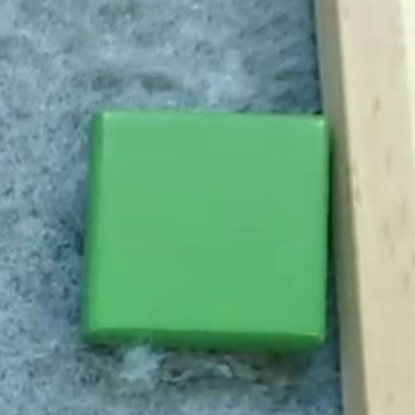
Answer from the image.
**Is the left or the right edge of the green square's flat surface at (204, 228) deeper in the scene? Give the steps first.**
Normal (right, down, forward): [0.24, -0.33, -0.92]
Result: right

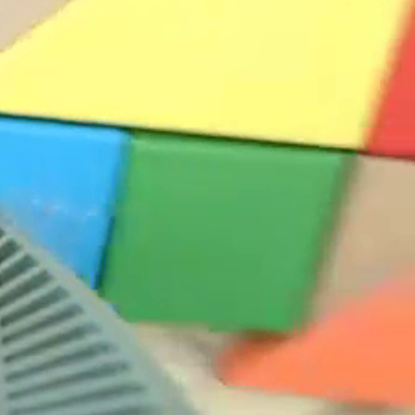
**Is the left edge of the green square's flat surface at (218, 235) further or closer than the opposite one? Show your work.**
Normal (right, down, forward): [0.27, 0.41, -0.87]
Result: closer

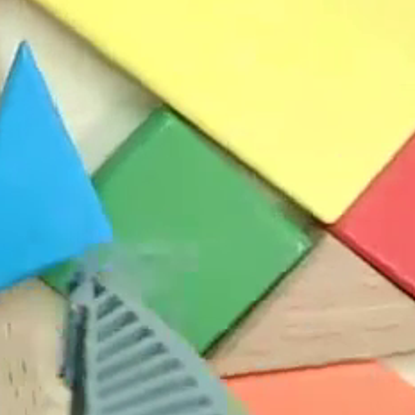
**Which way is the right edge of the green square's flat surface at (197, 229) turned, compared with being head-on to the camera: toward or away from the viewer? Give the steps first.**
Normal (right, down, forward): [0.30, 0.23, -0.93]
Result: away

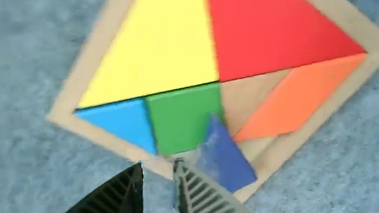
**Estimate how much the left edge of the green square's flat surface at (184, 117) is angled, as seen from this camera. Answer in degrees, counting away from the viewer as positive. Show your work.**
Normal (right, down, forward): [0.10, 0.46, -0.88]
Result: -6

